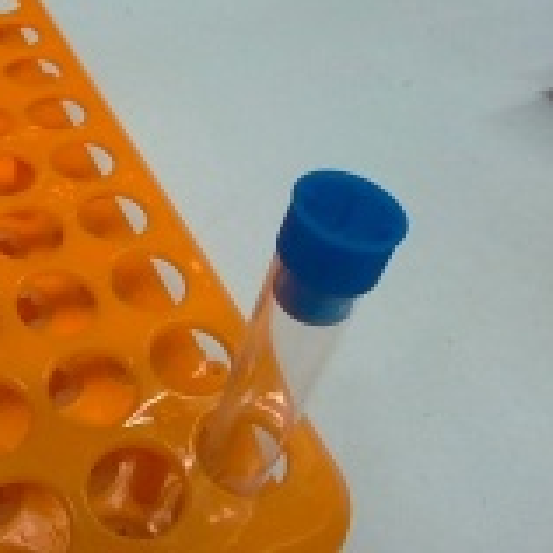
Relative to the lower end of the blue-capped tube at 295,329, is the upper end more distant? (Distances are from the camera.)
No
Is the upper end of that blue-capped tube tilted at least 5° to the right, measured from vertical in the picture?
Yes
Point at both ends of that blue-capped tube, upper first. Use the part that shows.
364,179 and 221,485
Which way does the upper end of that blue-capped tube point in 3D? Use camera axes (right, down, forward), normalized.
[0.27, -0.64, -0.72]
